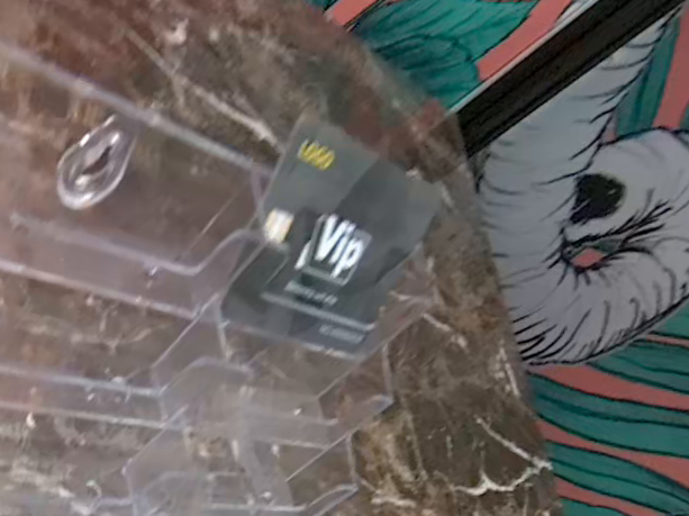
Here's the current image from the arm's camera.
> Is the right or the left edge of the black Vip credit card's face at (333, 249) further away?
right
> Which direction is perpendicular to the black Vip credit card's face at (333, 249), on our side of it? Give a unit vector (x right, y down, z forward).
[0.69, 0.37, -0.62]
